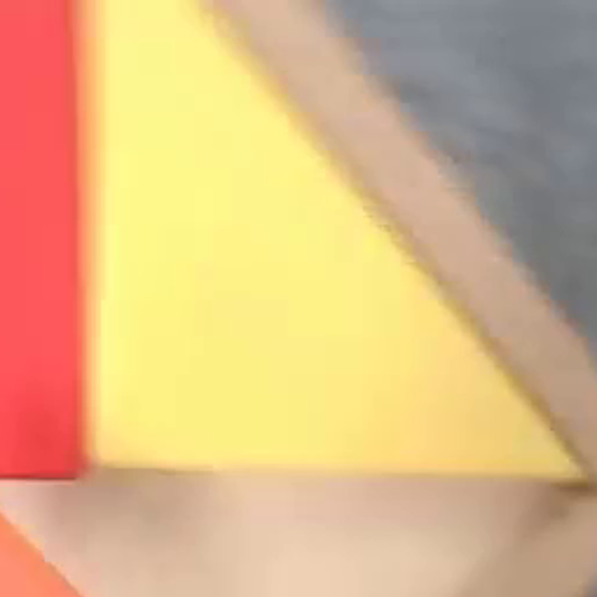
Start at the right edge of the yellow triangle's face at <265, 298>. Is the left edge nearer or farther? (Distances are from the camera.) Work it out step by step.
Normal (right, down, forward): (0.37, 0.01, -0.93)
Result: Nearer.
